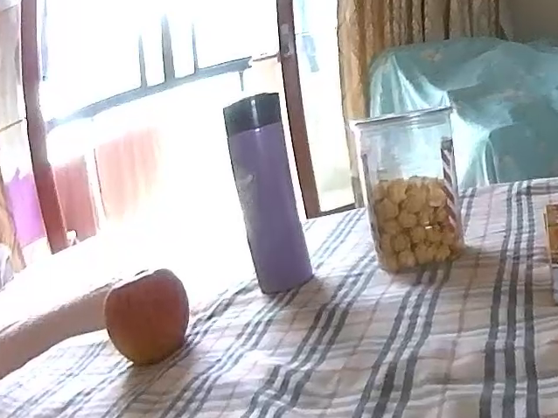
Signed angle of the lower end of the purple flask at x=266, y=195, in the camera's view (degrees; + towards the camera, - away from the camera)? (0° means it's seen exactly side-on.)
-4
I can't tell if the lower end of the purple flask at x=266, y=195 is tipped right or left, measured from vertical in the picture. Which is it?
right
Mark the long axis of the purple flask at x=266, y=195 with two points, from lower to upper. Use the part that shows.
x=288, y=293 and x=252, y=95
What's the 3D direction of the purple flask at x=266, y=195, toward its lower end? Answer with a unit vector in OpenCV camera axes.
(0.22, 0.97, 0.10)
